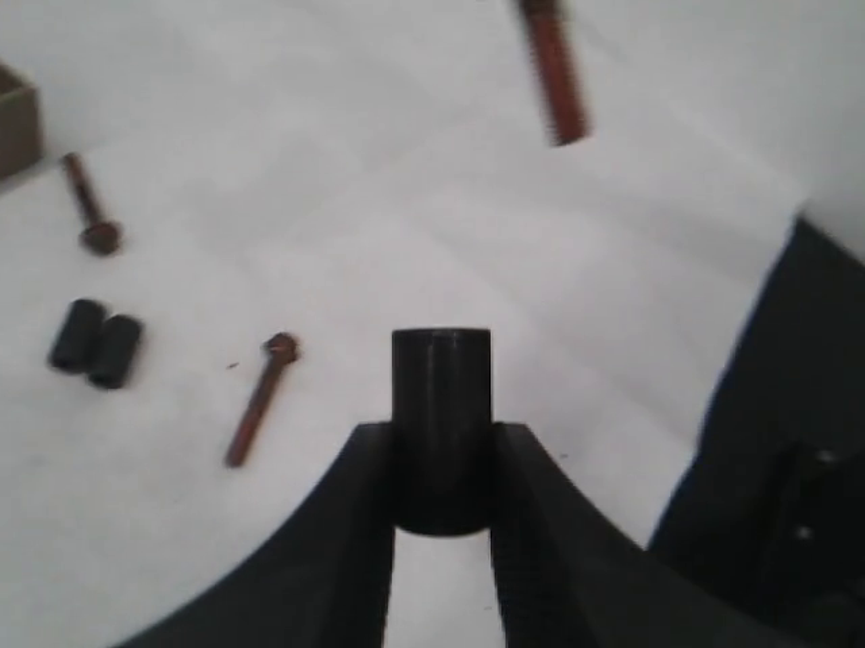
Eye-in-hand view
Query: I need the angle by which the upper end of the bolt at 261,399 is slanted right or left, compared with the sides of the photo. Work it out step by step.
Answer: Ends: upper 289,334; lower 231,467
Result: 24° right
